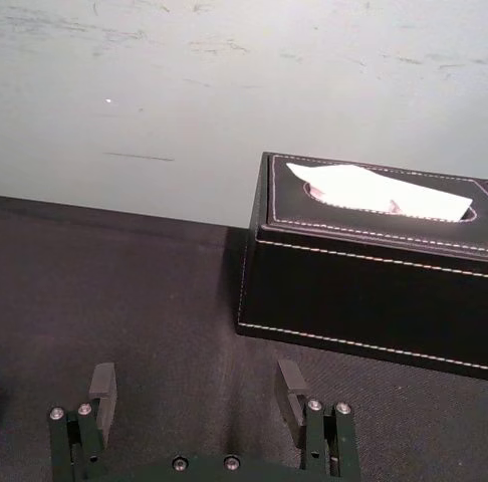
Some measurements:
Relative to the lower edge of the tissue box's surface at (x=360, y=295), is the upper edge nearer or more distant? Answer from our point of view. Nearer
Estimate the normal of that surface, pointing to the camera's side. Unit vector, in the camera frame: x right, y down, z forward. x=-0.05, y=0.55, z=-0.83
